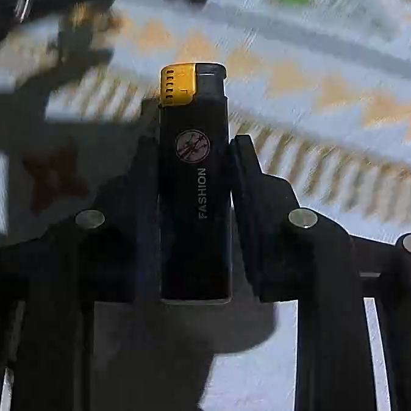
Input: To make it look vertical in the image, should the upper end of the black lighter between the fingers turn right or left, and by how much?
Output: Turn it right by 1°.
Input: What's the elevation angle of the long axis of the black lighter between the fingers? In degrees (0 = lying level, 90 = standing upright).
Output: 7°.
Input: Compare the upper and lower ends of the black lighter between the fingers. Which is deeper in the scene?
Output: Upper.
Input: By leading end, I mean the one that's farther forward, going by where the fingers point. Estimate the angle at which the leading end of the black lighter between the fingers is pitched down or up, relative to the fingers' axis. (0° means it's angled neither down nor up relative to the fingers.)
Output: Up by 47°.
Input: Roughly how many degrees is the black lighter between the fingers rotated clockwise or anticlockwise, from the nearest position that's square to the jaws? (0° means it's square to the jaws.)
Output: Anticlockwise by 1°.
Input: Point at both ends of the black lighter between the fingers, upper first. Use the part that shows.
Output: column 193, row 62 and column 198, row 303
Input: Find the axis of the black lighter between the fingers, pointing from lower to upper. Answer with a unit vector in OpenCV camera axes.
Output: x=-0.03, y=-1.00, z=0.08
